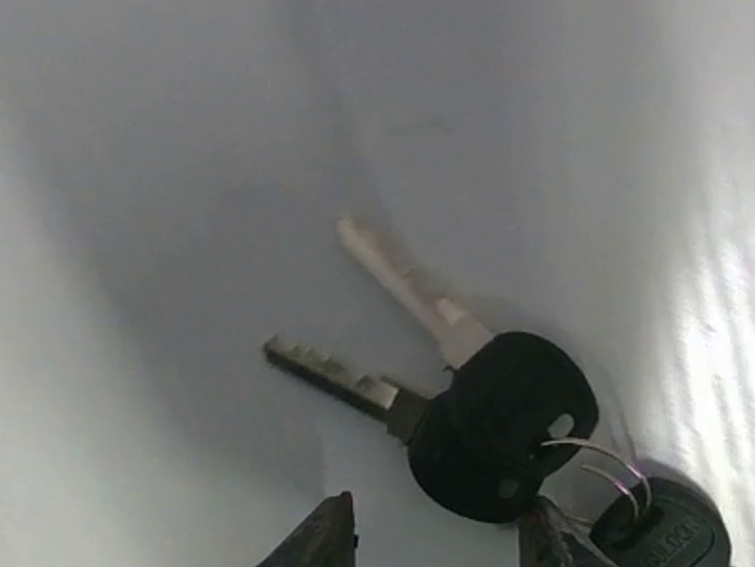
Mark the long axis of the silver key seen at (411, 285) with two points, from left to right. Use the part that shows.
(341, 218) and (479, 350)
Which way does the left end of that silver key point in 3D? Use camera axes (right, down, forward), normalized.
(-0.73, -0.69, 0.03)
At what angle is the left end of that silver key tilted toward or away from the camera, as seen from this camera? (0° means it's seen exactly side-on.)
0 degrees.
